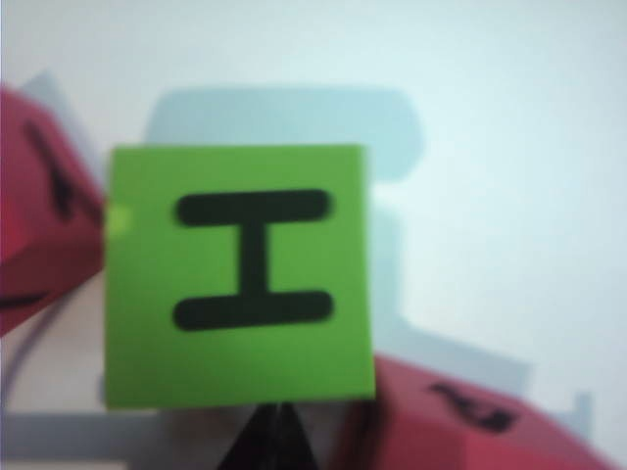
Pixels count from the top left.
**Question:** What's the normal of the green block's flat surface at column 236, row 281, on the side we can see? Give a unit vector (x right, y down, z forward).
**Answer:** [0.01, -0.08, -1.00]

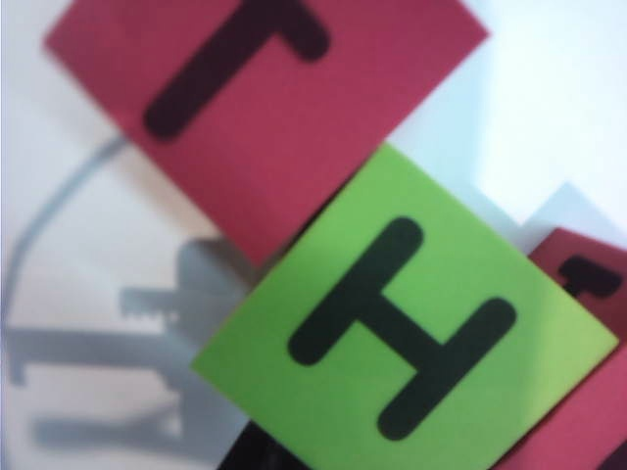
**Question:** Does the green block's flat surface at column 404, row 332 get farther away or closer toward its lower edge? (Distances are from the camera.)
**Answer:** Farther away.

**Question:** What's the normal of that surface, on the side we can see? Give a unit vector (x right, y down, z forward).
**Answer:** [-0.05, 0.16, -0.99]

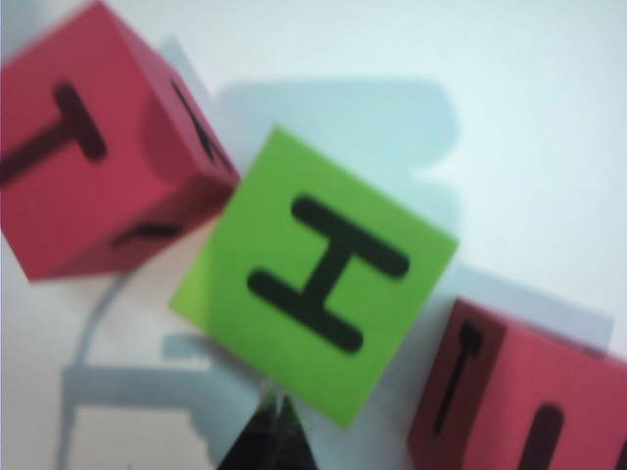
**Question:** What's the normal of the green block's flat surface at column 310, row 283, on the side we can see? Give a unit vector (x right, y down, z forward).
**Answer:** [-0.09, 0.00, -1.00]

